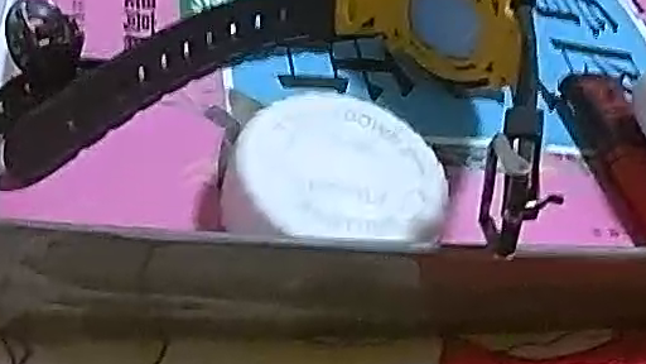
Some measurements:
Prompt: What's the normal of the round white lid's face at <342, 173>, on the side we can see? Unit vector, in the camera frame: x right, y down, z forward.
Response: (0.26, -0.63, -0.73)

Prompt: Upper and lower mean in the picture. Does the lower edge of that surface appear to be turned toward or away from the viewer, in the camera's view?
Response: Toward.

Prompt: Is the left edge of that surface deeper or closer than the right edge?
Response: Closer.

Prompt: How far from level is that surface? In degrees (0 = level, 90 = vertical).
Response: 2°.

